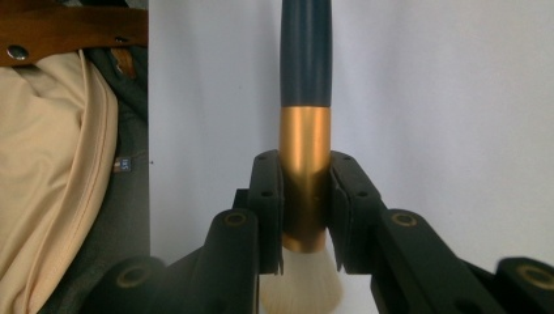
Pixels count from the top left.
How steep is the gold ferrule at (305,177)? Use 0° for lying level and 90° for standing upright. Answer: 14°
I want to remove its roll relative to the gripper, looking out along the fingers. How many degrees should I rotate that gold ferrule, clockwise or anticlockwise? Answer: turn it 1° anticlockwise
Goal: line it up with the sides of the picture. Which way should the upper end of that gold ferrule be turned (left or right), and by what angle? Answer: turn it 1° left
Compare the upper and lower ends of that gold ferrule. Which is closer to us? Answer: upper
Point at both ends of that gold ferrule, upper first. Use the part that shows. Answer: (306,106) and (303,251)
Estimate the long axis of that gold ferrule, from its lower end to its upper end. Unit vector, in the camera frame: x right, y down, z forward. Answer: [0.01, -1.00, -0.09]
